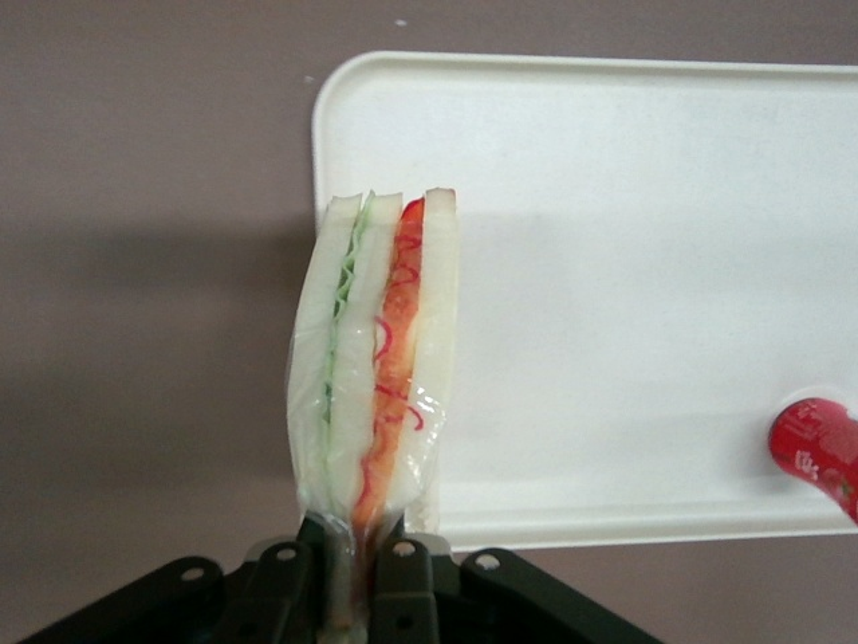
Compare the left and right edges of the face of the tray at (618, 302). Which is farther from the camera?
the right edge
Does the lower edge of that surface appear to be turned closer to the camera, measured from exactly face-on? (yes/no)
no
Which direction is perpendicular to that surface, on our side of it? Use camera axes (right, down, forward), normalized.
x=0.07, y=0.23, z=-0.97
